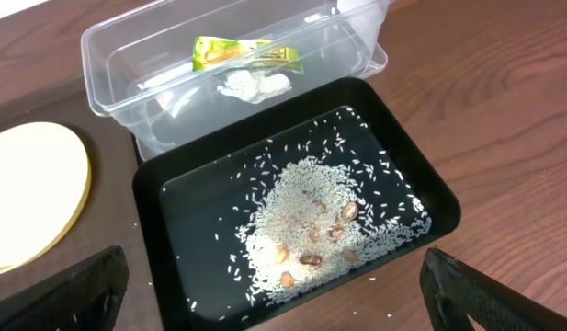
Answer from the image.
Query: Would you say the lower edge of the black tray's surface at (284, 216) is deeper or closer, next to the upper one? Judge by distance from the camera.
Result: Closer.
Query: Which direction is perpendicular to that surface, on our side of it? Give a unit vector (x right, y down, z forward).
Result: [-0.09, -0.42, -0.90]
